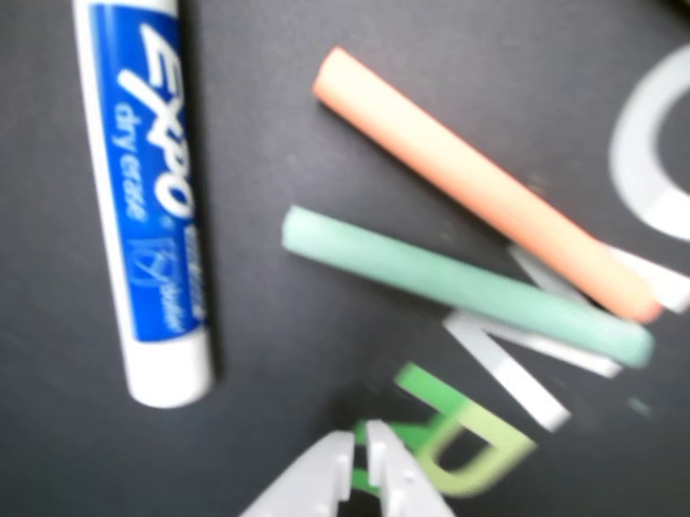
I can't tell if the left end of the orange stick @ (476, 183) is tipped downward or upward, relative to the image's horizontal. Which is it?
up
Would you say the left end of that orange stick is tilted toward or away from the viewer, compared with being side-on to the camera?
toward
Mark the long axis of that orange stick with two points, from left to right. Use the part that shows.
(320, 68) and (654, 317)
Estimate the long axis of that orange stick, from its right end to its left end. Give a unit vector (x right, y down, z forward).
x=-0.82, y=-0.56, z=-0.11
